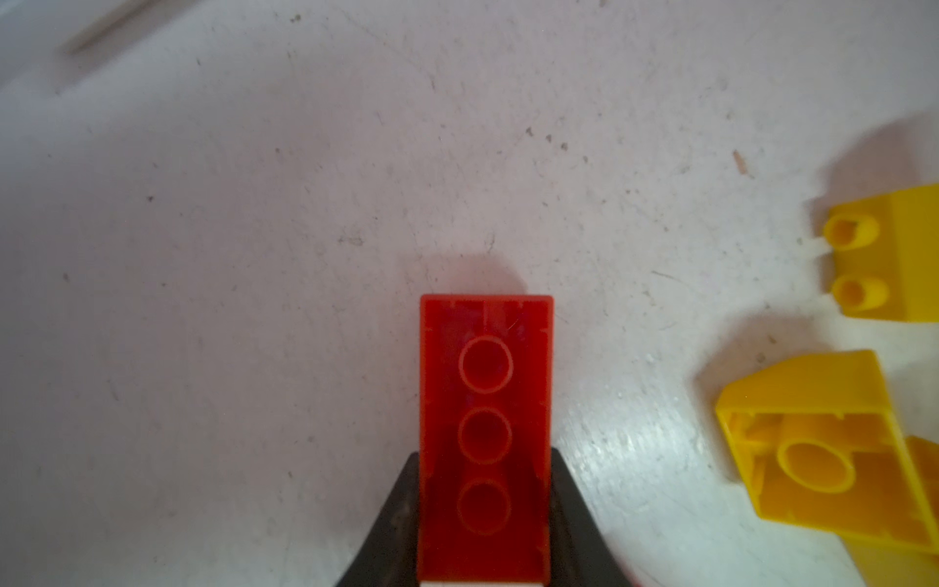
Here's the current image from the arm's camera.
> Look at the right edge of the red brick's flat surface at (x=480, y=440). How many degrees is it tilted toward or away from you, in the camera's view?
Toward by 1°
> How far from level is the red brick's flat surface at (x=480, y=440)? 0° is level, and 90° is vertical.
4°
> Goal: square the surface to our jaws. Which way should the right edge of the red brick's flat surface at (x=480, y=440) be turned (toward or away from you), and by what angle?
Turn it away from me by 3°
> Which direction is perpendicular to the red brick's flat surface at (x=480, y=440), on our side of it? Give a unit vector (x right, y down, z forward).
(-0.04, -0.05, -1.00)
